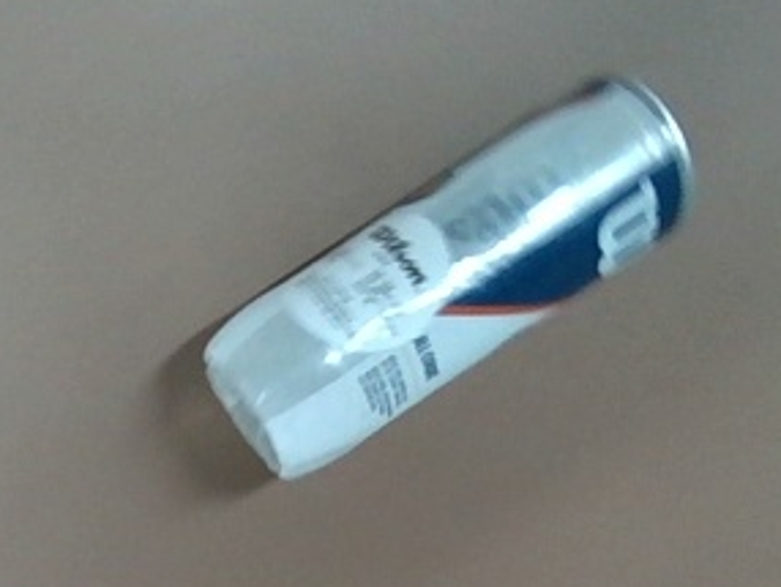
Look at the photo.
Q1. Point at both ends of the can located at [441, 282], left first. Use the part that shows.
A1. [232, 419] and [678, 127]

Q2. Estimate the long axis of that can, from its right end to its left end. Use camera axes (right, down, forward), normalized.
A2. [-0.81, 0.50, -0.30]

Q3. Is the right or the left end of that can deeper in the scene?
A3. right

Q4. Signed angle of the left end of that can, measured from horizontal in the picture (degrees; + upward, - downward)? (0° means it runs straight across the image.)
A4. -33

